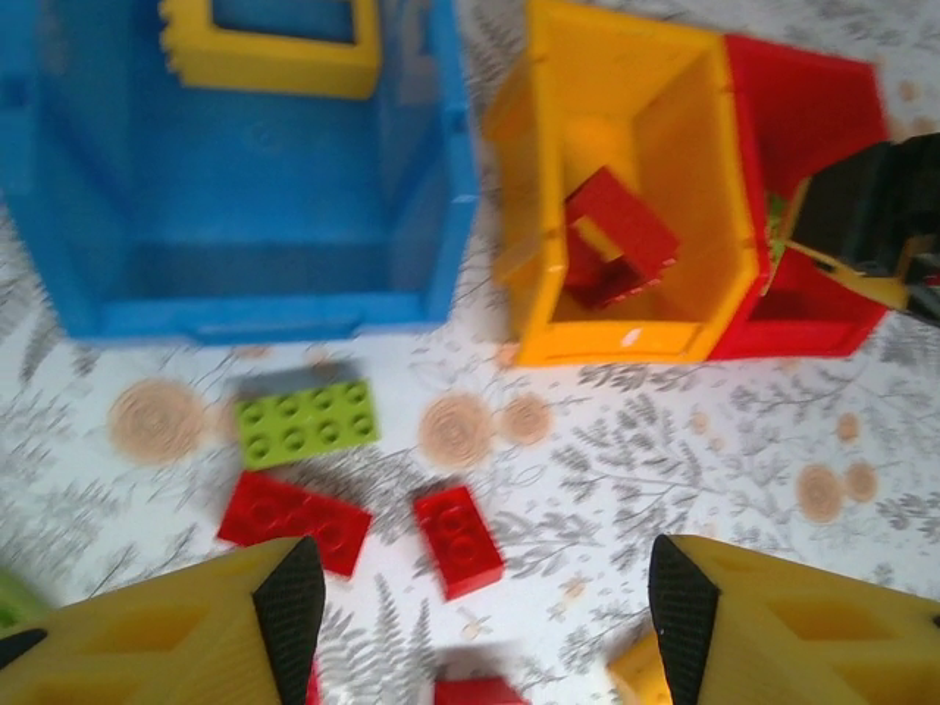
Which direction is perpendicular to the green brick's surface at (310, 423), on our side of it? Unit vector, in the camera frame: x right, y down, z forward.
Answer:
[0.30, -0.16, -0.94]
